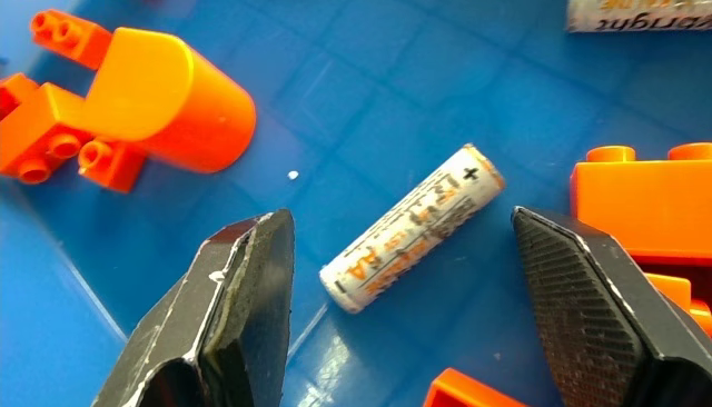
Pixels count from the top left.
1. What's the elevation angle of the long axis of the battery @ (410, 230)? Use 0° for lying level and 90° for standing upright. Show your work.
Ends: left (331, 297); right (490, 161)
Axis, right to left (right, down, forward): x=-0.74, y=0.66, z=0.16
Up: x=-0.32, y=-0.20, z=-0.93
Result: 3 degrees
